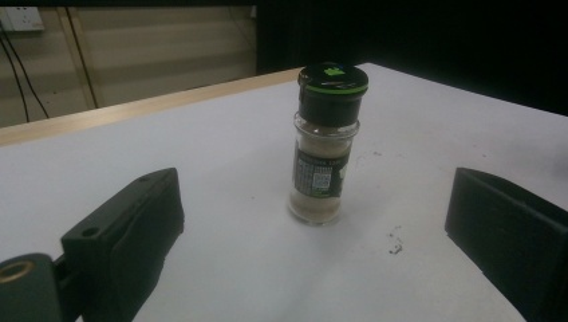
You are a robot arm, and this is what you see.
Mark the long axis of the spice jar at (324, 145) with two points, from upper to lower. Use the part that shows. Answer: (336, 63) and (312, 224)
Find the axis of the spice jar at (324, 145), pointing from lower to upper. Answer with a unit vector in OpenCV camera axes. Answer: x=0.05, y=-0.83, z=-0.56
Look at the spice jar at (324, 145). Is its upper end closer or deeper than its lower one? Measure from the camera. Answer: Closer.
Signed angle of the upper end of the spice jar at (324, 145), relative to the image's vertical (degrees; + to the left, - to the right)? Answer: -9
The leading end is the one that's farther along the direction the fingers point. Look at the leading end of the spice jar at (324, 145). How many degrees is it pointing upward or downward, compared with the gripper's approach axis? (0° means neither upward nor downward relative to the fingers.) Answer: Down by 73 degrees.
